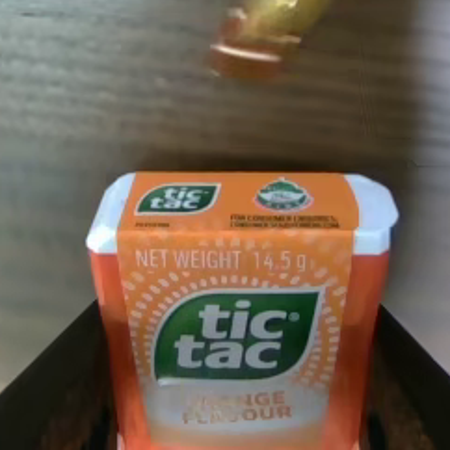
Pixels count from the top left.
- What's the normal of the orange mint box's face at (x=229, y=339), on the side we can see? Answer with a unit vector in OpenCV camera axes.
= x=-0.01, y=0.53, z=-0.85
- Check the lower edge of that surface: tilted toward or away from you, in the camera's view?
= away
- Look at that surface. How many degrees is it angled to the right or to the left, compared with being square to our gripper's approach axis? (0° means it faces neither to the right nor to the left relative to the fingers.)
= right by 3 degrees
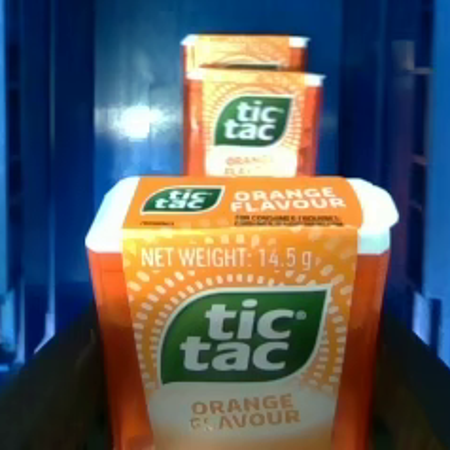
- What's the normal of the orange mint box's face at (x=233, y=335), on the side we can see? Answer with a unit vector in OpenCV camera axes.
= x=-0.02, y=0.44, z=-0.90
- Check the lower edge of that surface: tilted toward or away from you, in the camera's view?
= away
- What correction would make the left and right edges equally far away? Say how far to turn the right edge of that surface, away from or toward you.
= turn it away from me by 1 degree
